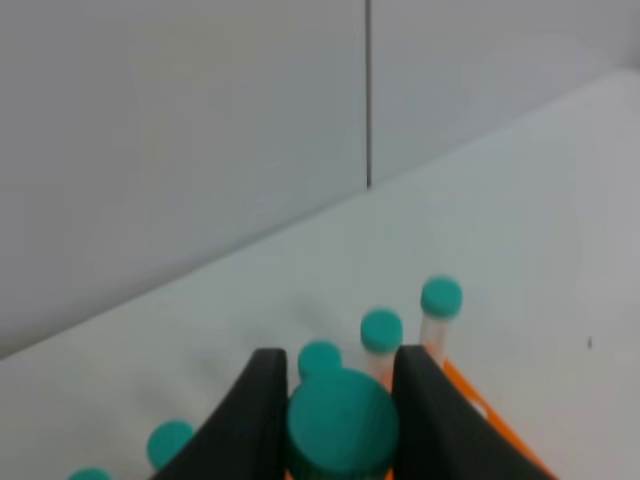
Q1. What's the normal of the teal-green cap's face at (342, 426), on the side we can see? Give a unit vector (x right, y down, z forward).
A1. [0.09, -0.76, -0.64]

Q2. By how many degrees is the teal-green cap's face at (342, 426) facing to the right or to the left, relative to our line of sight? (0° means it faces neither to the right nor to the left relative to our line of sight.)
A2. Right by 8°

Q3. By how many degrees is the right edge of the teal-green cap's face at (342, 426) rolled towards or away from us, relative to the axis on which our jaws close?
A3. Away by 6°

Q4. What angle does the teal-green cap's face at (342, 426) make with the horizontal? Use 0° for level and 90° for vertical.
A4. 8°

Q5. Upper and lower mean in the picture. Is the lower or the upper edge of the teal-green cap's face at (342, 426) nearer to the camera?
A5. Lower

